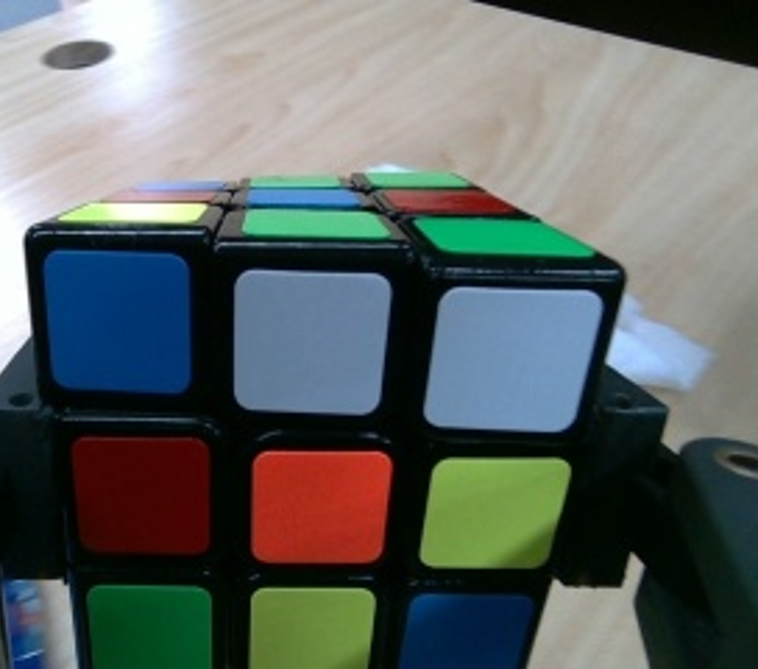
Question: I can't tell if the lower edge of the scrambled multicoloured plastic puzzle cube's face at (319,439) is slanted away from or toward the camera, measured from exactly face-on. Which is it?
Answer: Away.

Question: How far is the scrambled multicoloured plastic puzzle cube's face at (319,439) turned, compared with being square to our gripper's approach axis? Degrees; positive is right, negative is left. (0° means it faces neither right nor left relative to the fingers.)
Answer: -4

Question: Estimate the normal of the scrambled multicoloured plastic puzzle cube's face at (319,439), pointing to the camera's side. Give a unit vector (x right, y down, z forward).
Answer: (0.17, 0.28, -0.94)

